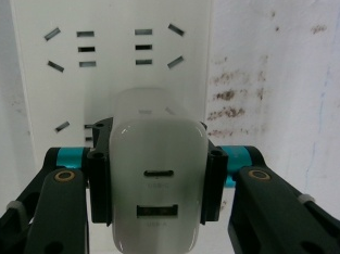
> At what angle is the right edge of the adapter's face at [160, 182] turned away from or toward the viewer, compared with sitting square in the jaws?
0°
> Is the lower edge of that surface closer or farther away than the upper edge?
farther away
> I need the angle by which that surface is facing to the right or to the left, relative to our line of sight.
10° to the right
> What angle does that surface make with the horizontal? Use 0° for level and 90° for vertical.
1°
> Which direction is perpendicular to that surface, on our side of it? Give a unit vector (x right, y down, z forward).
x=0.20, y=0.29, z=-0.94
